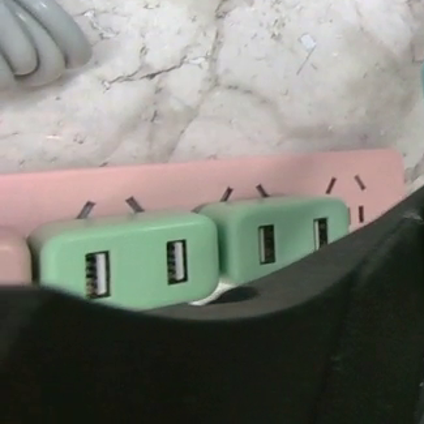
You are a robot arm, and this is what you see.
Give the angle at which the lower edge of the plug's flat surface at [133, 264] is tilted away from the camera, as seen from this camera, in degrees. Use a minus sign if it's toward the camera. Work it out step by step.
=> Normal (right, down, forward): x=0.26, y=0.04, z=-0.97
Result: 6
